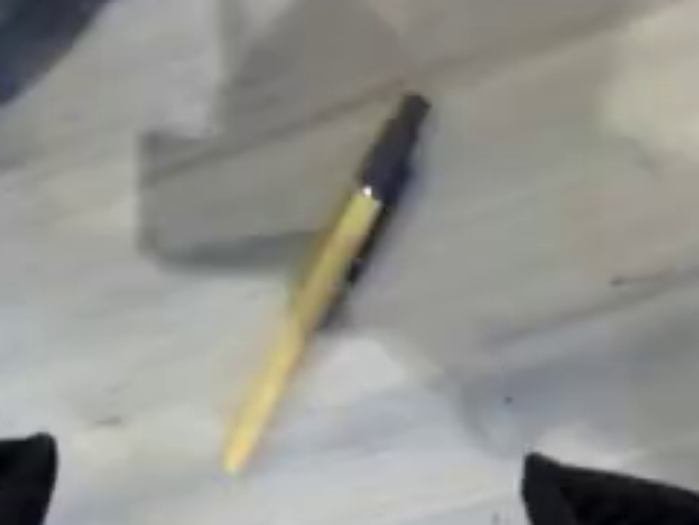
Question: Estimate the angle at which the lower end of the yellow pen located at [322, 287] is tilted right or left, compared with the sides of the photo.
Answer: 29 degrees left

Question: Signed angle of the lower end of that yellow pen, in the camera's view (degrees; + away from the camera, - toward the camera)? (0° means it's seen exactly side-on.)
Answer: 18

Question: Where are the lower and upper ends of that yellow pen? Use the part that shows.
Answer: [223, 469] and [425, 99]

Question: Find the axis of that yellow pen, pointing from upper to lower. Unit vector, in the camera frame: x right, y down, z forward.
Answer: [-0.46, 0.84, 0.27]

